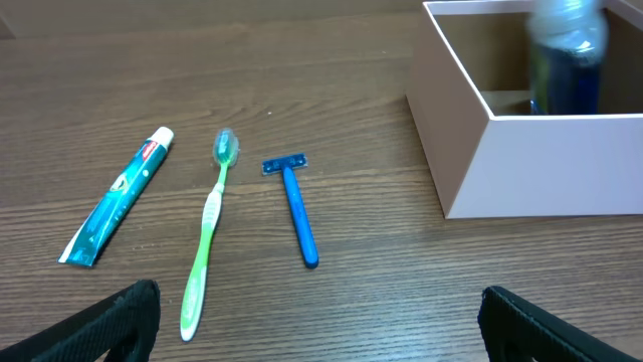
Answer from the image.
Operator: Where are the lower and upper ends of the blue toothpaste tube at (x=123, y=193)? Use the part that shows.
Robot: (x=70, y=266) and (x=169, y=129)
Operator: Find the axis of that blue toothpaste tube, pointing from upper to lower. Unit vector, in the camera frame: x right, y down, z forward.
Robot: x=-0.20, y=0.76, z=-0.61
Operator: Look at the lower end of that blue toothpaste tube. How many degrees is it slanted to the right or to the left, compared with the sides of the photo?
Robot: To the left by 36°.
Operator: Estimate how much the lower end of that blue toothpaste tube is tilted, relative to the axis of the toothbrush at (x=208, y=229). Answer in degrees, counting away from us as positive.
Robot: 11
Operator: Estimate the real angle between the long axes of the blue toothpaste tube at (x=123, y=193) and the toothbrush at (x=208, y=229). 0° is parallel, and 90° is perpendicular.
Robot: 14°.
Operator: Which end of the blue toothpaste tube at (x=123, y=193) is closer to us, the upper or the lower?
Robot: The lower end.
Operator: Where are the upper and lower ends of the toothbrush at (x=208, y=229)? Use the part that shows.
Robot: (x=231, y=129) and (x=183, y=341)
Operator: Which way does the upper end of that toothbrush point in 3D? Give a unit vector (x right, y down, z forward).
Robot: x=-0.04, y=-0.74, z=0.67
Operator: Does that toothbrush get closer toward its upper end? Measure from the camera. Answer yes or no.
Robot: No.
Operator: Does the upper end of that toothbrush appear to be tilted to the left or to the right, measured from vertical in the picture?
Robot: To the right.
